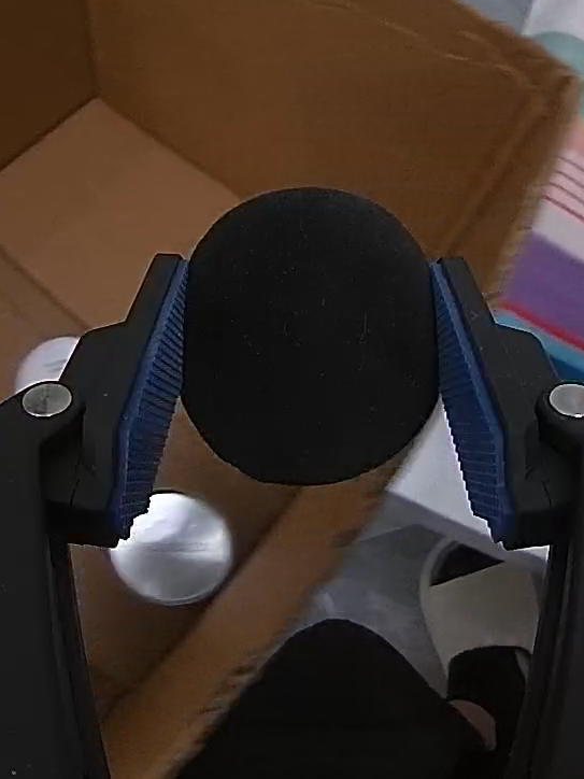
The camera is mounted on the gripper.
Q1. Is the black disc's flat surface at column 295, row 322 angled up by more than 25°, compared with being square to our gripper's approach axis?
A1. yes

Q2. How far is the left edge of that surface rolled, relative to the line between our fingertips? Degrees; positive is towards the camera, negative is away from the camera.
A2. 3

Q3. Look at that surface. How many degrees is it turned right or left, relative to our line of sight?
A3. 3° right

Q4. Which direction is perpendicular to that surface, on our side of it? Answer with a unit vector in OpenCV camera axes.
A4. (0.05, -0.05, -1.00)

